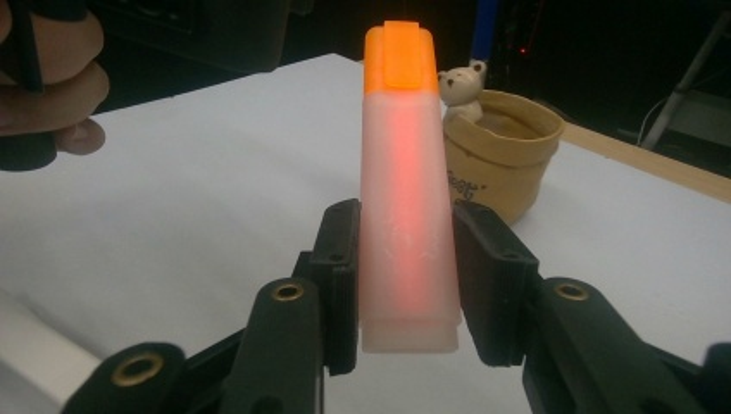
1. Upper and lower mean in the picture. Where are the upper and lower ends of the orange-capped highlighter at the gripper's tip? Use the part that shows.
<402, 20> and <408, 351>
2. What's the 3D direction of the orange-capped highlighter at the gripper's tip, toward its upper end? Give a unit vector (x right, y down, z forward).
(0.02, -0.93, 0.36)
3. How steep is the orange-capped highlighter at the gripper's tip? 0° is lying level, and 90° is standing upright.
30 degrees
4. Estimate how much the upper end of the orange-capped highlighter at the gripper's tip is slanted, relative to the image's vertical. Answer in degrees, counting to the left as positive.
1
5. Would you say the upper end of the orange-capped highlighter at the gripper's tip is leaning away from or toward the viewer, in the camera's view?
away
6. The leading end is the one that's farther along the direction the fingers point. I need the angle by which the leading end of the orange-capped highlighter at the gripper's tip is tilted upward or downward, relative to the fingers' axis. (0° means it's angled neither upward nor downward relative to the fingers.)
51 degrees up
